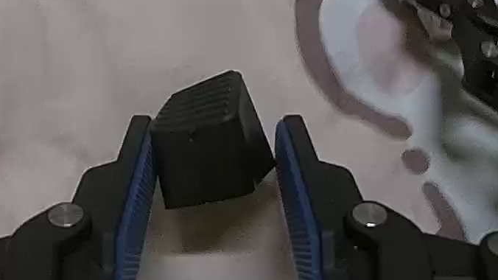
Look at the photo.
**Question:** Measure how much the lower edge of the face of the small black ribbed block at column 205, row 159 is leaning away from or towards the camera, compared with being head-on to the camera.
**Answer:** 24 deg away from the camera

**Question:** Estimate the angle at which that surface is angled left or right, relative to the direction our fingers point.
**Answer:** 5 deg left

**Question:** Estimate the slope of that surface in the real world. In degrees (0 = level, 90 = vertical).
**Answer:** 41 deg

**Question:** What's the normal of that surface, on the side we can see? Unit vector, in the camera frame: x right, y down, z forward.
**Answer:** (0.00, 0.37, -0.93)

